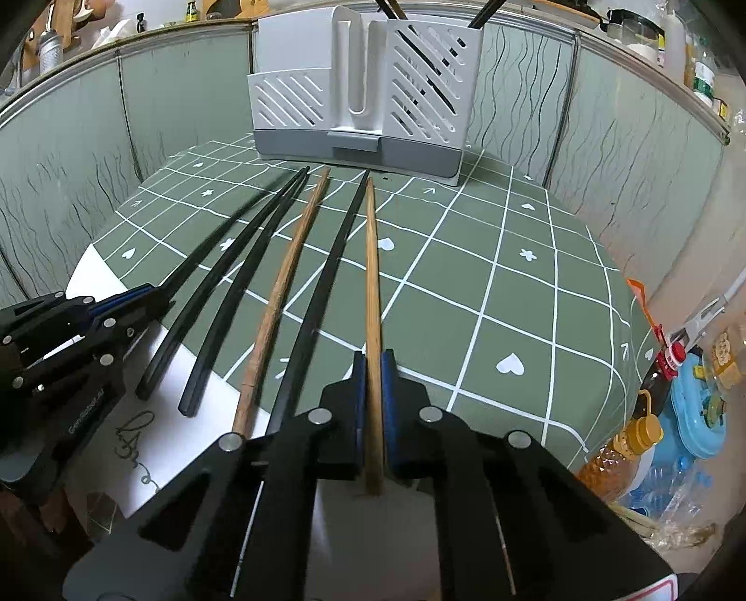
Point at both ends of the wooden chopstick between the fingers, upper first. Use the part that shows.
(370, 177) and (375, 494)
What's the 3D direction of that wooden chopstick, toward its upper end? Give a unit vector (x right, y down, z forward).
x=-0.01, y=-0.74, z=0.67
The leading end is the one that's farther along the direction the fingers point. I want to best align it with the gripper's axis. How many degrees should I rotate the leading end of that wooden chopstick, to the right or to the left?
0 degrees
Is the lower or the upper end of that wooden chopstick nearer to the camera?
lower
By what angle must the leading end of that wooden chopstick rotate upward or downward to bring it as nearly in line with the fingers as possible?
turn it 31 degrees down
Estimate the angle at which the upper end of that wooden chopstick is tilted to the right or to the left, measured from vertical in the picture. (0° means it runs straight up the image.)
1 degree left
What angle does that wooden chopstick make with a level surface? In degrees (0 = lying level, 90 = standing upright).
1 degree
